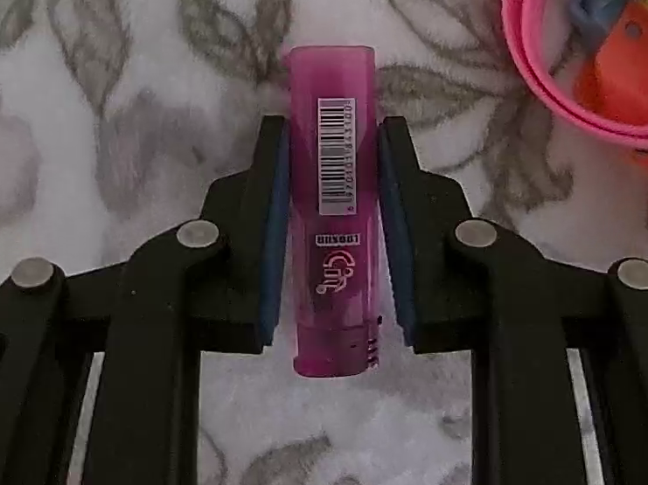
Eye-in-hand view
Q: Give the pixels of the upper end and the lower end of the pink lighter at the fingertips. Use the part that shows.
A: [330, 46] and [342, 376]
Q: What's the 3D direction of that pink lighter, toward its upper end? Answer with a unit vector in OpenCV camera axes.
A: (-0.04, -0.94, -0.34)
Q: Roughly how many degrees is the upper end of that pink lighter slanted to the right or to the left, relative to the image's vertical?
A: 2 deg to the left.
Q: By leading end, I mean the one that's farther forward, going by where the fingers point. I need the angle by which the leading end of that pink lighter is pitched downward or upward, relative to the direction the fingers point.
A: 68 deg upward.
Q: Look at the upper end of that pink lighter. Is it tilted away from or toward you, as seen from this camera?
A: Toward me.
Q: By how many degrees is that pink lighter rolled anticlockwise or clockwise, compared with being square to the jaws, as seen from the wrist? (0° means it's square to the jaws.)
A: 3 deg anticlockwise.
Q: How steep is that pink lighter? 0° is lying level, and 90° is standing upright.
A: 4 deg.
